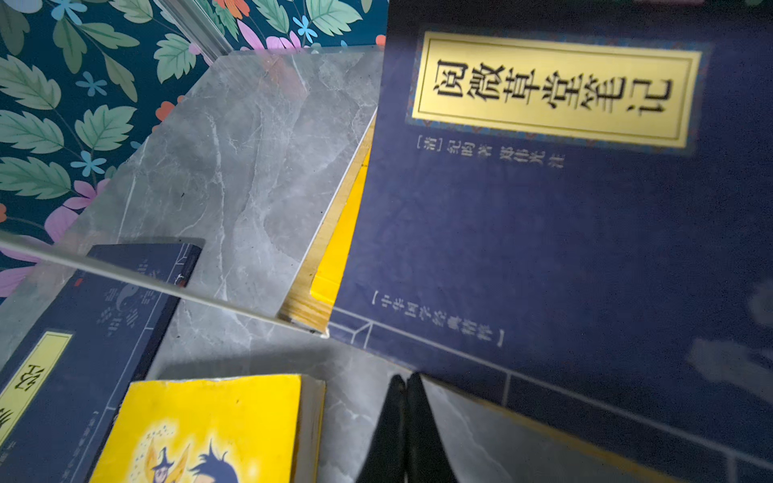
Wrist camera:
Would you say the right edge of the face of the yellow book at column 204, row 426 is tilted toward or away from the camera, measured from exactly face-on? Toward
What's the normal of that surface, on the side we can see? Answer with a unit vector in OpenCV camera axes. x=-0.41, y=-0.34, z=-0.84
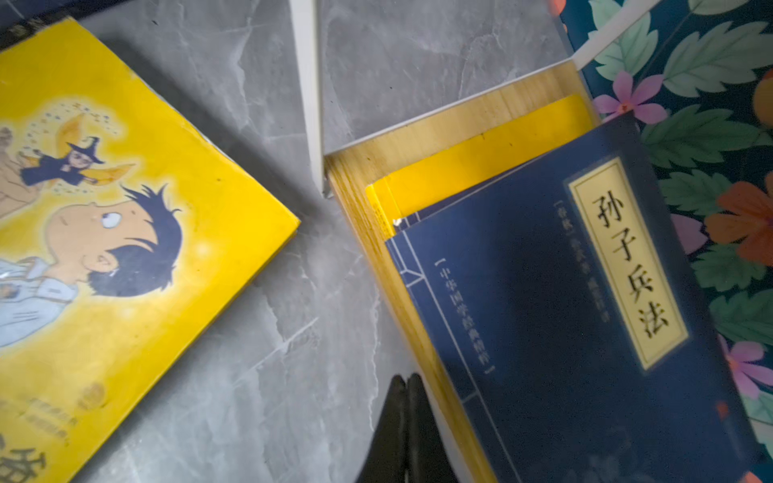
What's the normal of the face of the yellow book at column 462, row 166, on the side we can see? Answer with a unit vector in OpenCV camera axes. x=0.21, y=-0.06, z=-0.98
